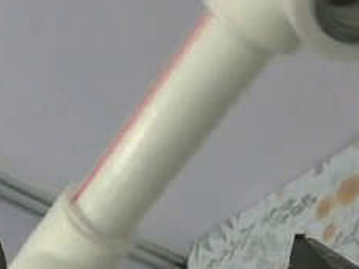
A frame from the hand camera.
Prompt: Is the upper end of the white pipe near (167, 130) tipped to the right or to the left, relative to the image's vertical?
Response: right

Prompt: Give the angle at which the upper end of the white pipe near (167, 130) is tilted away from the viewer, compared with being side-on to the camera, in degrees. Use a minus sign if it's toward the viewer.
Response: -24

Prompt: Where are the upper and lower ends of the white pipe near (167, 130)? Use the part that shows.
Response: (241, 29) and (96, 229)

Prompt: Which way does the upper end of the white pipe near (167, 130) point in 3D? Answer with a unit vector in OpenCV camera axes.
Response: x=0.55, y=-0.74, z=-0.38

